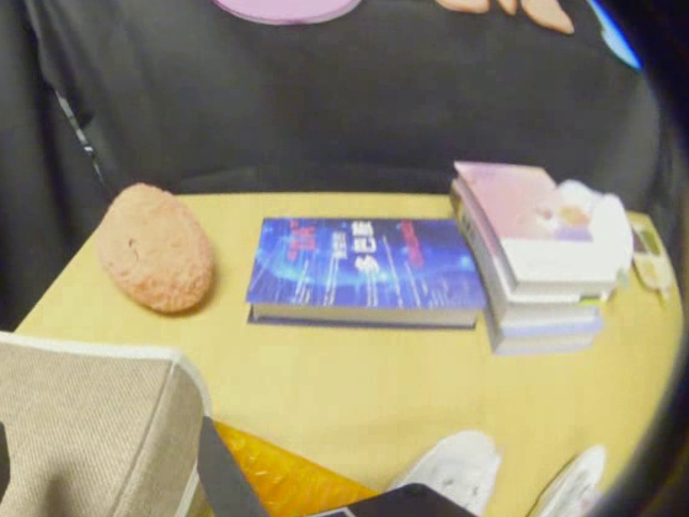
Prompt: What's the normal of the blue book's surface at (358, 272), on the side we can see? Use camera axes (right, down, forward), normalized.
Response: (0.04, -0.76, -0.64)

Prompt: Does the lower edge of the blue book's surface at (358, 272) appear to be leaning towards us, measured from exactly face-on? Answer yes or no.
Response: Yes

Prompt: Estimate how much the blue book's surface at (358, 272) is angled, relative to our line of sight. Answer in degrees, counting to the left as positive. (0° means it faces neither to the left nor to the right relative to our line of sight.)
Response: -6

